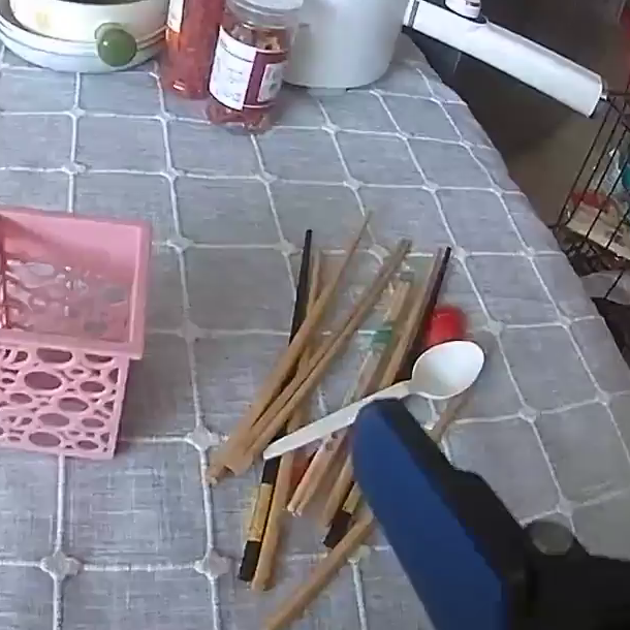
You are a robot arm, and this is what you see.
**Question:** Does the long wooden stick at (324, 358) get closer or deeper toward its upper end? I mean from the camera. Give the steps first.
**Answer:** Ends: upper (409, 241); lower (232, 469)
Axis, lower to upper (right, down, forward): [0.46, -0.53, 0.71]
Result: Deeper

